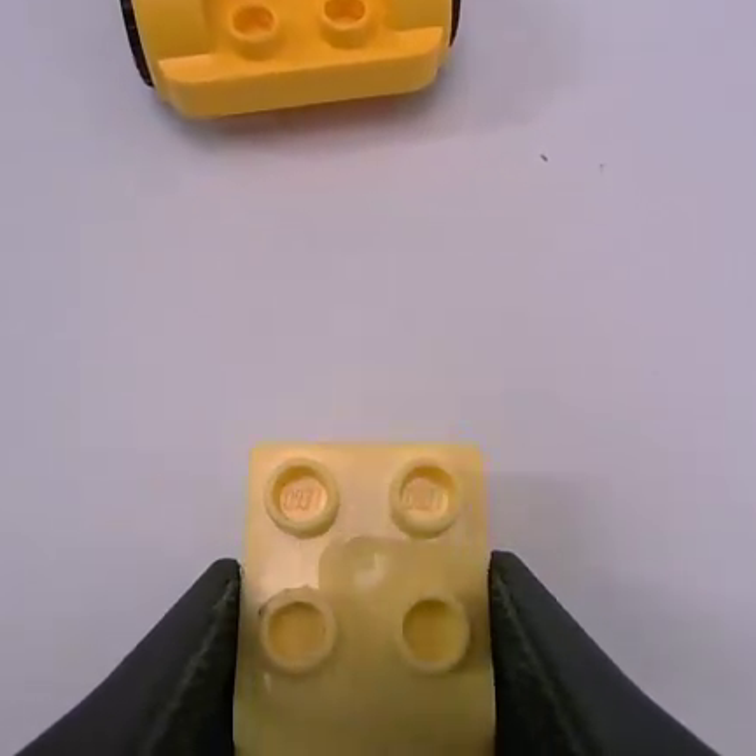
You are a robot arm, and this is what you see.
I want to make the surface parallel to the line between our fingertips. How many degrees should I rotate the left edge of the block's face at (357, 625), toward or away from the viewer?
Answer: Turn it away from the viewer by 1°.
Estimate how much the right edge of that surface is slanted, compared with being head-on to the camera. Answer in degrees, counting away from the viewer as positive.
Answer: 0
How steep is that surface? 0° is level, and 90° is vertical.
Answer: 6°.
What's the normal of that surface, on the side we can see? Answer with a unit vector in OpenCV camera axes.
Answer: x=0.03, y=-0.23, z=-0.97
